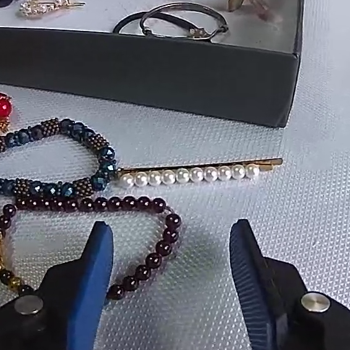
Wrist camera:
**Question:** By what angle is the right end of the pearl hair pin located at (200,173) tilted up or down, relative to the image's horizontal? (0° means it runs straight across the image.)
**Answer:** 5° up

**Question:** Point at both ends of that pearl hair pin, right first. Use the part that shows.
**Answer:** (282,166) and (118,179)

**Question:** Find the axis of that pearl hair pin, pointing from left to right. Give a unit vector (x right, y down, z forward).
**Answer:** [1.00, -0.08, -0.01]

